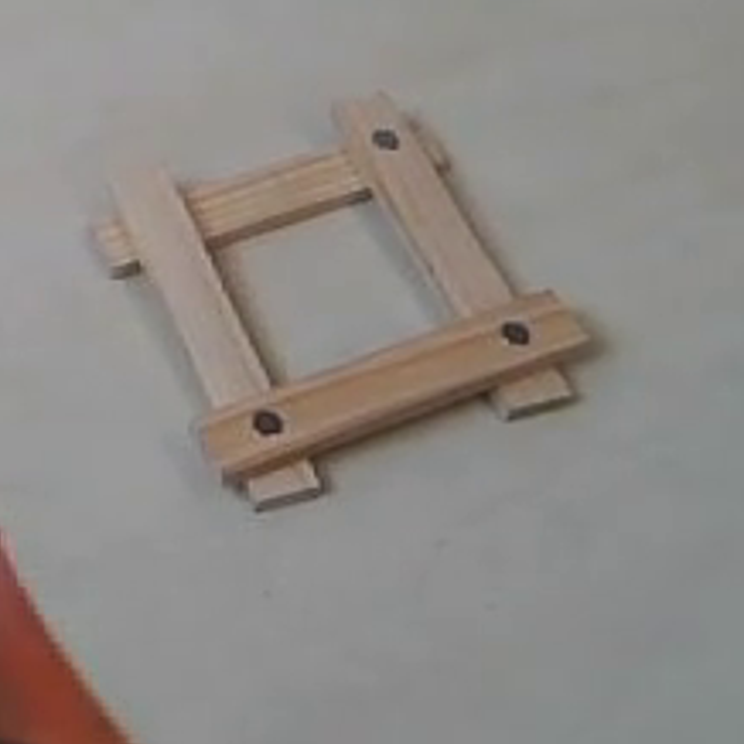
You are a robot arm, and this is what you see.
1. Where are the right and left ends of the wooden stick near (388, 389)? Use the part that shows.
(580, 318) and (207, 457)
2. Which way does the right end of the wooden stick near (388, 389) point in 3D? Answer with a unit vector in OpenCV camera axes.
[0.83, -0.34, 0.45]
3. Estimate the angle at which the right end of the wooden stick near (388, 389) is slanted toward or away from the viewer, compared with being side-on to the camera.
27 deg away
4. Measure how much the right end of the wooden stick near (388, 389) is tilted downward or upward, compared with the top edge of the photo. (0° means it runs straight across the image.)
21 deg up
